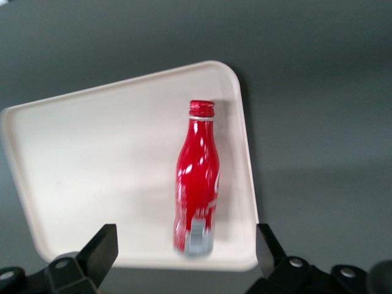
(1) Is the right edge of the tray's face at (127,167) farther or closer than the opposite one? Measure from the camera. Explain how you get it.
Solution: Normal (right, down, forward): (-0.25, 0.17, -0.95)
Result: Closer.
